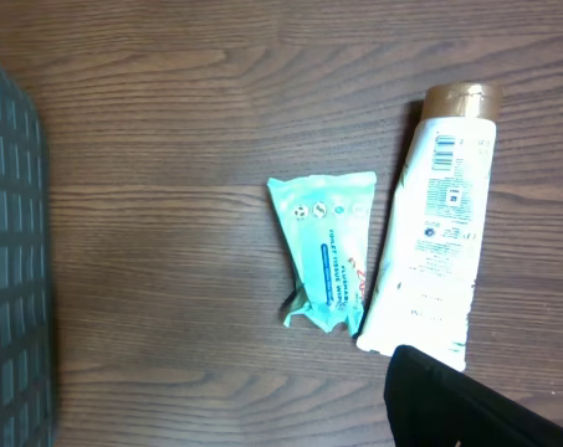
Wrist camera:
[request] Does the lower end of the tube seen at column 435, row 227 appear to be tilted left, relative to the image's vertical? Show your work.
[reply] Ends: lower column 406, row 363; upper column 464, row 82
Result: Yes.
